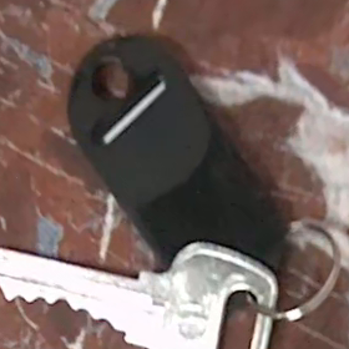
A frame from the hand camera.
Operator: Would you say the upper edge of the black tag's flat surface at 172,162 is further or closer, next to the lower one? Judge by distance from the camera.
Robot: Further
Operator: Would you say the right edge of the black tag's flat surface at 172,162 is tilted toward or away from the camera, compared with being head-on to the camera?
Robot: Toward
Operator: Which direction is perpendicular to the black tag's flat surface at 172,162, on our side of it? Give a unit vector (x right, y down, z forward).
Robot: [-0.21, -0.19, -0.96]
